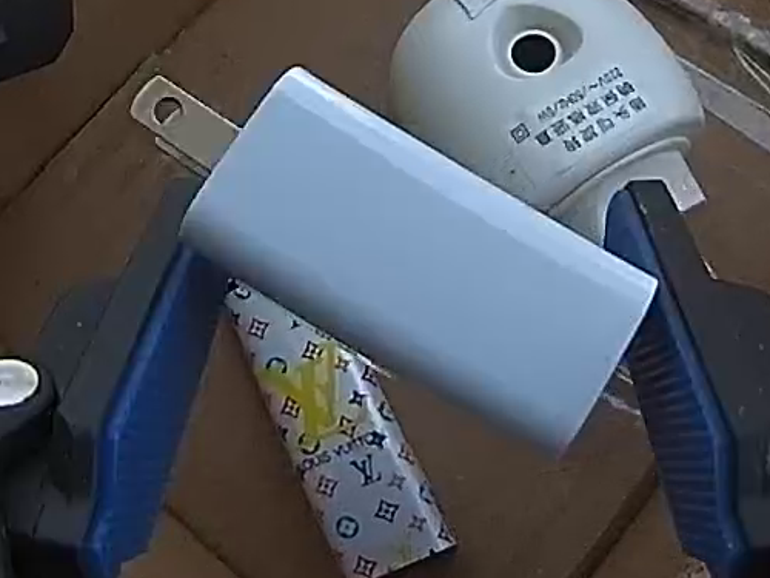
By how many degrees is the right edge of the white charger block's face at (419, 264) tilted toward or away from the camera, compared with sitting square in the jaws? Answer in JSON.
{"direction": "toward", "degrees": 1}
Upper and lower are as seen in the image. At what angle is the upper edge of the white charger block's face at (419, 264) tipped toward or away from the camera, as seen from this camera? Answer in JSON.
{"direction": "away", "degrees": 6}
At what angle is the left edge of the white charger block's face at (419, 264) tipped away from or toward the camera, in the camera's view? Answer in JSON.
{"direction": "none", "degrees": 0}
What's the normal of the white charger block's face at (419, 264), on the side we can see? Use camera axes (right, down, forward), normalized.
x=-0.04, y=-0.07, z=-1.00
